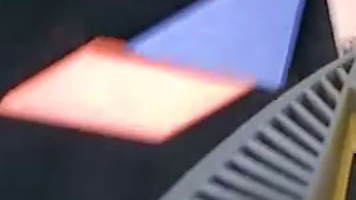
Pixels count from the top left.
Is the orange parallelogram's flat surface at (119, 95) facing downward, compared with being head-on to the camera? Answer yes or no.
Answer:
yes
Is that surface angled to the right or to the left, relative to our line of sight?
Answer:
to the left
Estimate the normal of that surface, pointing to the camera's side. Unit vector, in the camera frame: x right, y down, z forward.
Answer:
x=-0.34, y=0.66, z=-0.67
